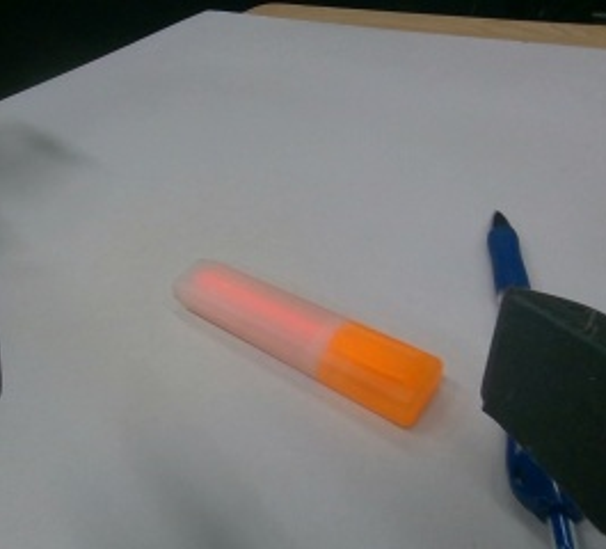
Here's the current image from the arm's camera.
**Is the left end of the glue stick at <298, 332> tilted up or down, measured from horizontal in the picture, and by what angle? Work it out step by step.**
Ends: left <180, 274>; right <431, 397>
Result: Up by 26°

